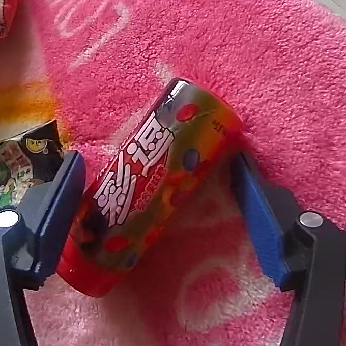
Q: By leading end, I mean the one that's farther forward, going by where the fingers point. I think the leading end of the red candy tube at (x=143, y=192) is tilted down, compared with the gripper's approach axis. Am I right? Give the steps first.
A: Ends: upper (x=214, y=94); lower (x=68, y=284)
Axis, lower to upper (right, down, forward): [0.59, -0.81, -0.03]
Fingers: [-0.04, -0.52, 0.85]
Result: No.
